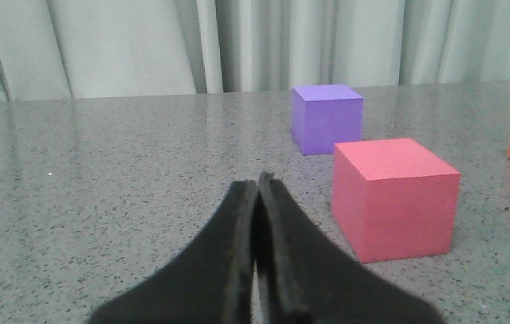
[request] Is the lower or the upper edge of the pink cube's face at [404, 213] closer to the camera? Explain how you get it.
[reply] Normal (right, down, forward): x=0.11, y=0.41, z=-0.91
Result: Upper
